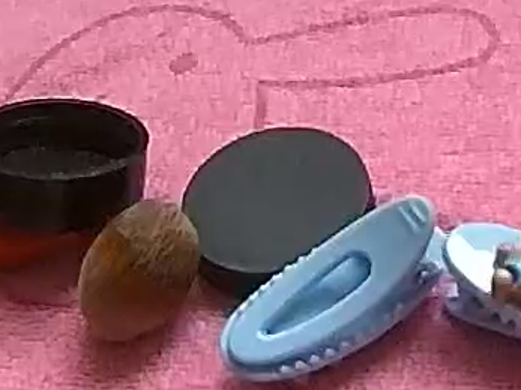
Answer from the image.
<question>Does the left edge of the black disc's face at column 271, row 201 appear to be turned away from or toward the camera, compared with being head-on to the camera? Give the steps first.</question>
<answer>Normal (right, down, forward): x=-0.21, y=-0.70, z=-0.69
Result: away from the camera</answer>
